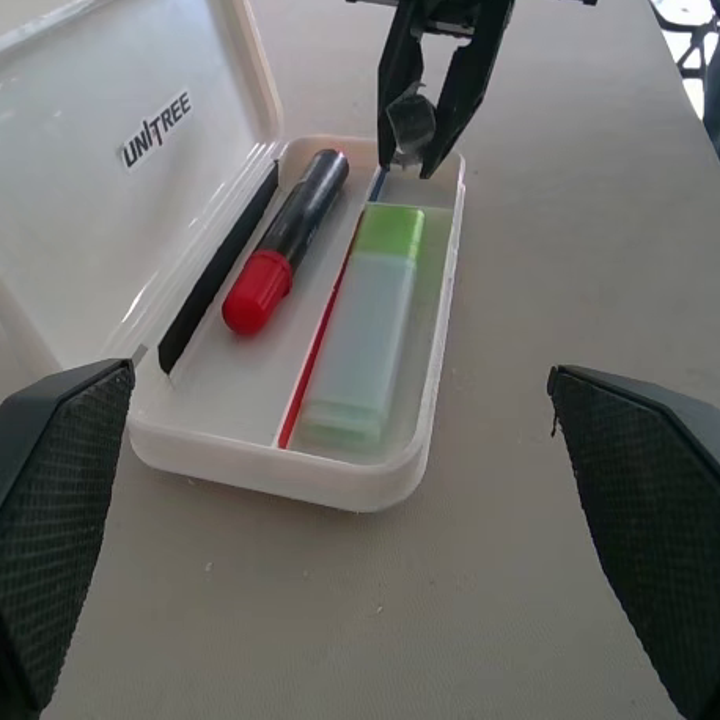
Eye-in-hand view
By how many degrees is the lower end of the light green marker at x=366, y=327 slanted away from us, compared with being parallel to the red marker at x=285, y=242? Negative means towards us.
2
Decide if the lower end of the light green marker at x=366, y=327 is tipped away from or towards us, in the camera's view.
towards
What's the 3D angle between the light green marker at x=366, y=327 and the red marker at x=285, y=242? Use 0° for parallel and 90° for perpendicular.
4 degrees
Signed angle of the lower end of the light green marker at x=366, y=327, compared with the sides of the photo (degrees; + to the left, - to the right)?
16
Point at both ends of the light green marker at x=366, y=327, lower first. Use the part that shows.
x=333, y=447 and x=400, y=205
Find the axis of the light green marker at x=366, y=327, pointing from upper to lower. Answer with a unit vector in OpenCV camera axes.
x=-0.20, y=0.71, z=-0.67
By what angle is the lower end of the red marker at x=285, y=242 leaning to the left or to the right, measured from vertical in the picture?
31 degrees left
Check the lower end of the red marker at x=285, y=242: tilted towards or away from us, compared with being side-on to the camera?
towards
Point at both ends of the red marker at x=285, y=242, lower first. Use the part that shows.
x=233, y=331 and x=339, y=151
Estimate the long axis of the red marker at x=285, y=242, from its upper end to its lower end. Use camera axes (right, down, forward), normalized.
x=-0.23, y=0.67, z=-0.70
